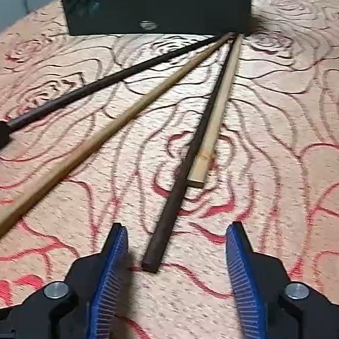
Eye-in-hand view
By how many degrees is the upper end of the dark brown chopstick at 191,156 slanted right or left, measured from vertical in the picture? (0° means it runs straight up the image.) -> right by 21 degrees
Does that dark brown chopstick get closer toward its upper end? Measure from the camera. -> no
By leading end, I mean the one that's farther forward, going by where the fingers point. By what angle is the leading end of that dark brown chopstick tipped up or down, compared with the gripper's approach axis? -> up by 29 degrees
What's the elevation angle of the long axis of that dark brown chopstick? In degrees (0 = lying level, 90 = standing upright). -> 0 degrees
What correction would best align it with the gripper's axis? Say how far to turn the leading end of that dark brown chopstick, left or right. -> turn it left by 19 degrees
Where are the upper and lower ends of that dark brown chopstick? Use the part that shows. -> 234,41 and 146,271
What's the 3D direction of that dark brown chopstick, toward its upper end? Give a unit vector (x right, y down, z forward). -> (0.30, -0.70, 0.65)
